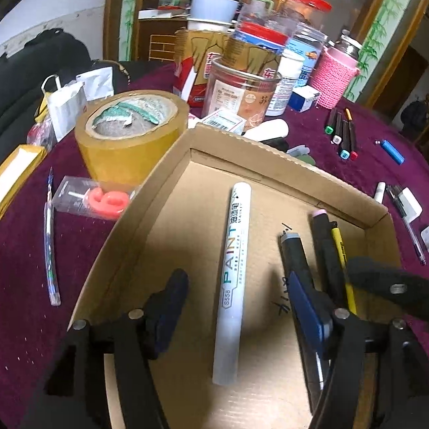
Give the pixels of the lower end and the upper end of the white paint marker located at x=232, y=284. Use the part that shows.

x=223, y=385 and x=241, y=182

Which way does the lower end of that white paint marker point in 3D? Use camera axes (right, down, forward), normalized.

[-0.14, 0.85, -0.51]

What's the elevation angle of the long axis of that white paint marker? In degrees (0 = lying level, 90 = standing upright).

1°

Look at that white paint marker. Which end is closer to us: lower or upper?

lower

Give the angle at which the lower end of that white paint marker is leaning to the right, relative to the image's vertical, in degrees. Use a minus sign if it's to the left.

-5

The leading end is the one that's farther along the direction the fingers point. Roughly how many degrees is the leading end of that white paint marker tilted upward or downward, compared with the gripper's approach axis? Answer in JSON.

{"direction": "up", "degrees": 44}

